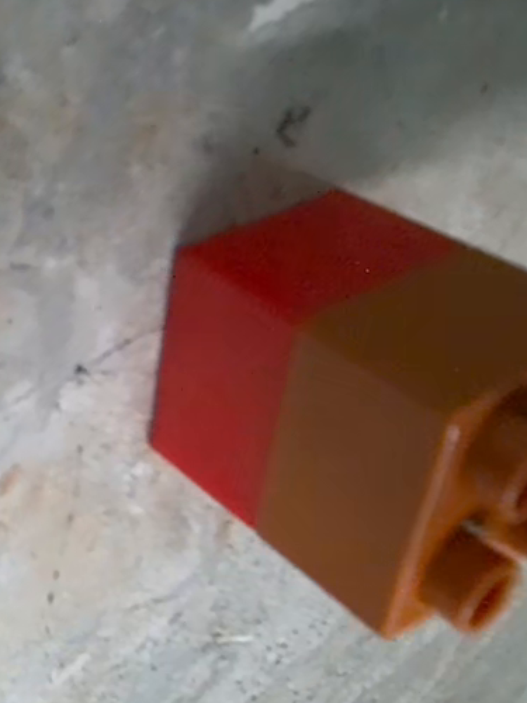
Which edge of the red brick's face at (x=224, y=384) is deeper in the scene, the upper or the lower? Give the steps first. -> Normal (right, down, forward): x=-0.54, y=0.40, z=-0.74
Result: the lower edge
